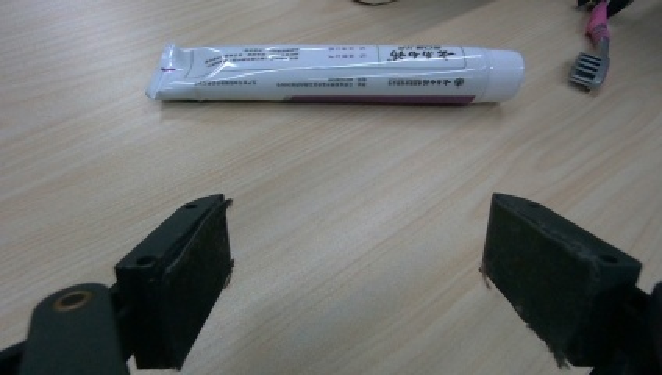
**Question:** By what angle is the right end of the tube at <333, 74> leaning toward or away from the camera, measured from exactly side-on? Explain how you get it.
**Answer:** Ends: right <524, 76>; left <142, 73>
Axis, left to right (right, down, forward): (1.00, 0.02, -0.02)
Result: toward the camera by 2°

